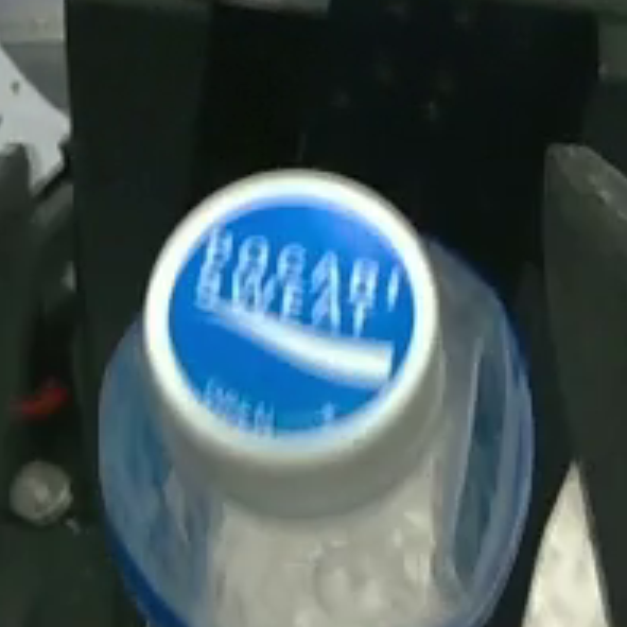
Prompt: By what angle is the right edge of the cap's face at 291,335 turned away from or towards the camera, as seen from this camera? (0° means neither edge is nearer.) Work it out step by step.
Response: Normal (right, down, forward): (-0.06, -0.33, -0.94)
Result: 5° towards the camera.

